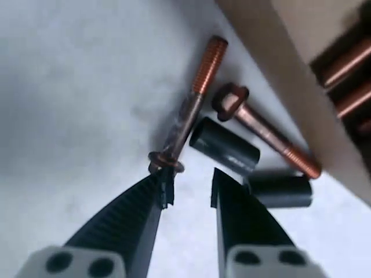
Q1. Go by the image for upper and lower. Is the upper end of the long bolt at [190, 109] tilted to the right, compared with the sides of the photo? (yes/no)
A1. yes

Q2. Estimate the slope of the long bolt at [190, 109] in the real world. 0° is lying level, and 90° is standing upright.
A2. 2 degrees

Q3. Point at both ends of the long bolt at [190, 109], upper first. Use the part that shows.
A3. [222, 38] and [160, 176]

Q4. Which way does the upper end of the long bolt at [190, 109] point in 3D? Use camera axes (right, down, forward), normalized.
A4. [0.40, -0.89, -0.22]

